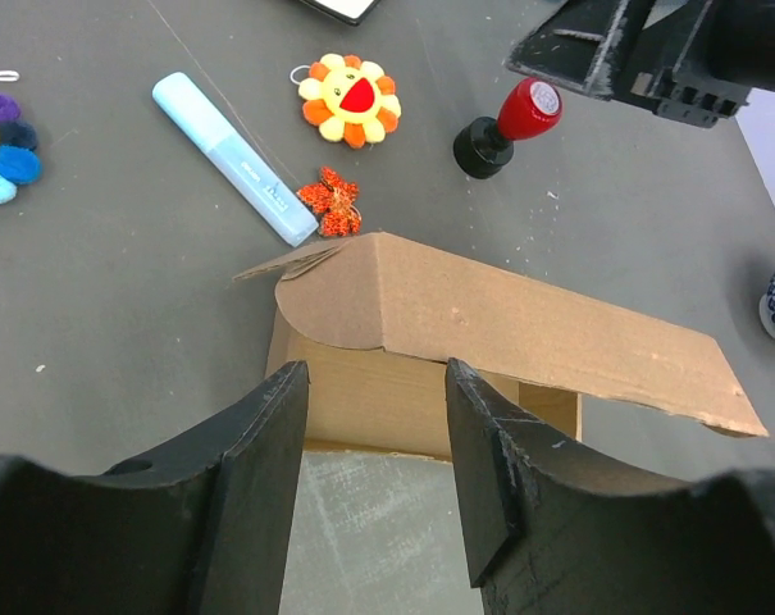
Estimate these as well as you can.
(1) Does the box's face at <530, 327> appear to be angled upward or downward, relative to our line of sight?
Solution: upward
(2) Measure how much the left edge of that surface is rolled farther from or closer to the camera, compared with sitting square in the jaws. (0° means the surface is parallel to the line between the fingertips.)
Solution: 26 degrees closer to the camera
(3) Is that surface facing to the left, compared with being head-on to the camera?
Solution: nope
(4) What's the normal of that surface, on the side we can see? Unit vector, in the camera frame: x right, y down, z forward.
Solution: [0.45, -0.54, -0.71]
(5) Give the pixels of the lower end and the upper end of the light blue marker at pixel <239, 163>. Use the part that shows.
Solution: <307, 237> and <162, 79>
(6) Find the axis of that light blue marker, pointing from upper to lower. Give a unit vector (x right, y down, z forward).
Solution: [0.66, 0.73, 0.19]
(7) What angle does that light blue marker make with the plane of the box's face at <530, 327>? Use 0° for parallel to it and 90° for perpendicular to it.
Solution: 14 degrees
